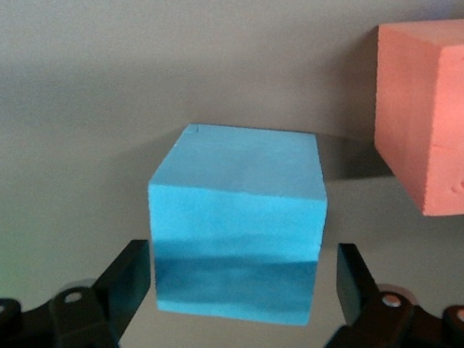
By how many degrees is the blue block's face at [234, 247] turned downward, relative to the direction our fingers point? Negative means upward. 16
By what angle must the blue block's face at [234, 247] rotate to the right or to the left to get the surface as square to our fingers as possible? turn it 3 degrees right
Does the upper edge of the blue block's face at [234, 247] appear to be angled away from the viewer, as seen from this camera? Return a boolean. false
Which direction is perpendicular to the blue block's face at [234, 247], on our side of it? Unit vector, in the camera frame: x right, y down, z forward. (-0.13, 0.47, -0.87)
